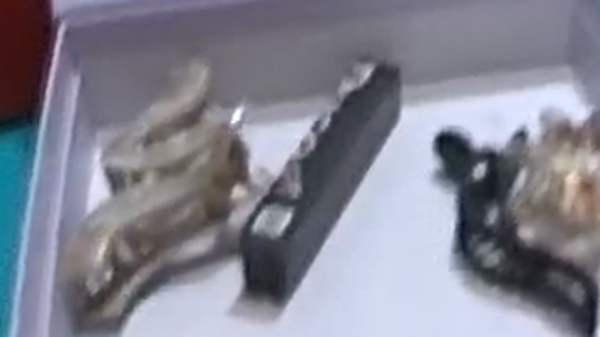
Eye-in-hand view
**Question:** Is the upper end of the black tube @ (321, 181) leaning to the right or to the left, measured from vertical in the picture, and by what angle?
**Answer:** to the right by 33 degrees

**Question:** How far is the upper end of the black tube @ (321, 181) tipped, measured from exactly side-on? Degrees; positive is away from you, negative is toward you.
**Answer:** 44

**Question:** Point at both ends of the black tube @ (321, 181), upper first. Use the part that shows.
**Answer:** (397, 67) and (246, 295)

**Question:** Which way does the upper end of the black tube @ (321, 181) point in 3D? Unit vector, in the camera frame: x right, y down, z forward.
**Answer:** x=0.41, y=-0.60, z=0.69

